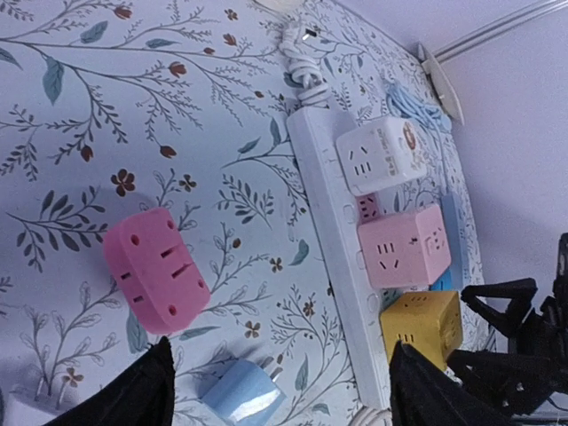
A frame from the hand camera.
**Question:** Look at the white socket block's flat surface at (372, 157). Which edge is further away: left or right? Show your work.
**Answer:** Normal (right, down, forward): [-0.73, 0.19, -0.66]
Result: Left

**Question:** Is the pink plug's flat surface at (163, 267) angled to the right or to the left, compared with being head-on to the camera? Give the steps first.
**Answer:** Normal (right, down, forward): [0.89, -0.40, -0.23]
Result: Right

